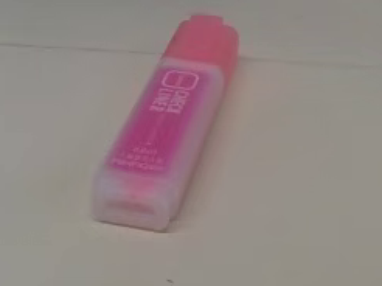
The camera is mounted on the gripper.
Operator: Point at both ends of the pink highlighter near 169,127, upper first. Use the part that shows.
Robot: 220,18 and 120,230
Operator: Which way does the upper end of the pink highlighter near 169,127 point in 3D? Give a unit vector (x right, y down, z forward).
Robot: [0.25, -0.57, 0.79]
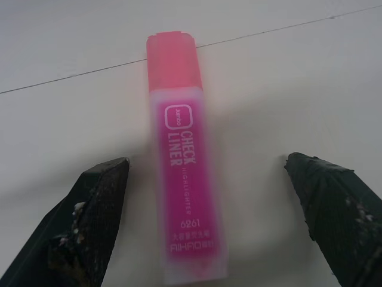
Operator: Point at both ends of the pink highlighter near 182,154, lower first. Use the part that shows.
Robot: 195,281 and 170,32
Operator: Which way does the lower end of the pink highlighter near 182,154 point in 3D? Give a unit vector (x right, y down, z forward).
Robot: [0.11, 0.92, -0.38]
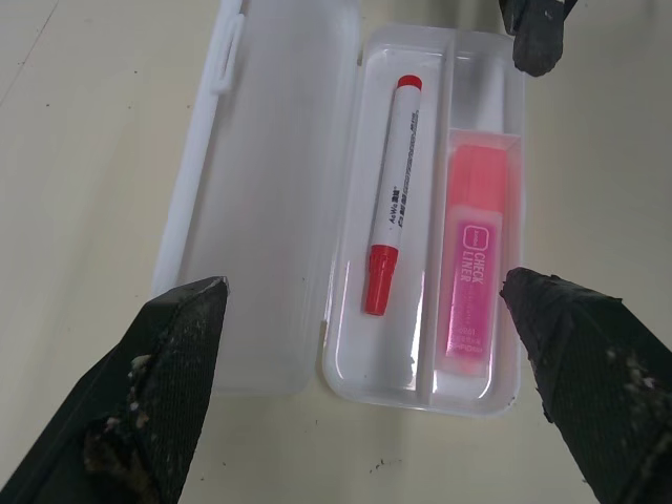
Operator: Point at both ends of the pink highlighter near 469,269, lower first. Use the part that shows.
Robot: 460,394 and 478,145
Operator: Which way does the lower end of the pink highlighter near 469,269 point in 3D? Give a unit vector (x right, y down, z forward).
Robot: [-0.14, 0.96, -0.24]
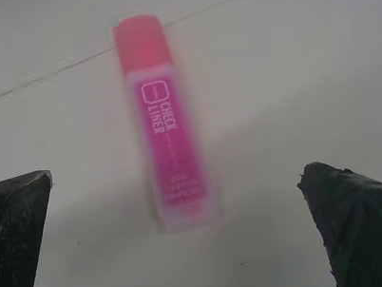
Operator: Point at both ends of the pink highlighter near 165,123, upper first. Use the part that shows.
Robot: 139,15 and 191,227
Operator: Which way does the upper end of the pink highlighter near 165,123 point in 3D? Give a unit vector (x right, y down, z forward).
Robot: [-0.23, -0.87, 0.44]
